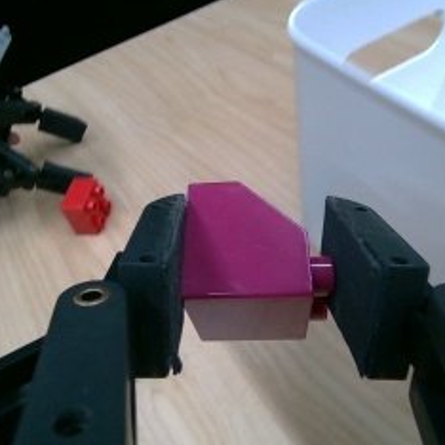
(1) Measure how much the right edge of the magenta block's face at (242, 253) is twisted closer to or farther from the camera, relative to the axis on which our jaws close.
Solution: Closer by 5 deg
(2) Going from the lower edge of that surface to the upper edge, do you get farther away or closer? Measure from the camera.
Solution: Farther away
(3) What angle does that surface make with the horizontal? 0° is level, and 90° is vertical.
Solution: 10 deg
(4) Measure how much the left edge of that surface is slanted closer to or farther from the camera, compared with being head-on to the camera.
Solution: Farther by 2 deg
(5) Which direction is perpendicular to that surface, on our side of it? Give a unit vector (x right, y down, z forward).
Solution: (-0.08, -0.53, -0.84)
